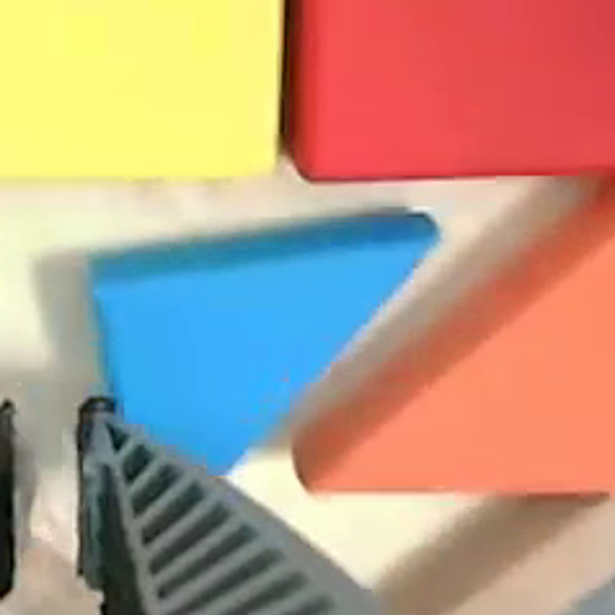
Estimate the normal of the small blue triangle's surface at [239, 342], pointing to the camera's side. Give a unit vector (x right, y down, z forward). (0.14, 0.48, -0.87)
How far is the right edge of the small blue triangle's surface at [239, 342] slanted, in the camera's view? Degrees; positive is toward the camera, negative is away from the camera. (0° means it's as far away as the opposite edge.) -6
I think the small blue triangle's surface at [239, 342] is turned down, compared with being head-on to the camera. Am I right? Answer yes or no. Yes.
